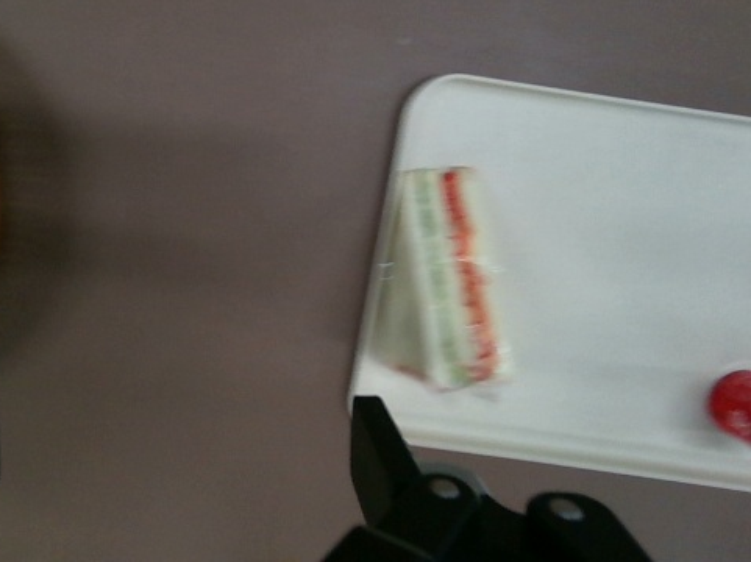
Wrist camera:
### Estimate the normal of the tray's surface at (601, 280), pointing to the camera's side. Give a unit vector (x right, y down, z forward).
[0.18, 0.29, -0.94]

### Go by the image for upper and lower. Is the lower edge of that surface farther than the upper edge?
yep

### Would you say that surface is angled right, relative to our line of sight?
yep

